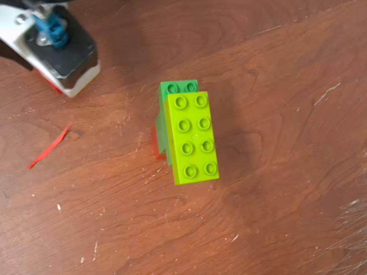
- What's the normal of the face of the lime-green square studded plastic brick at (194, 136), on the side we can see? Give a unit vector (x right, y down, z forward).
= x=0.23, y=-0.21, z=-0.95
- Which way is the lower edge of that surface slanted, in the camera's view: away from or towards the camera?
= Towards
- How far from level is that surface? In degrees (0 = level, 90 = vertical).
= 3 degrees
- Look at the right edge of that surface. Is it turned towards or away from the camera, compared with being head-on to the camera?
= Away
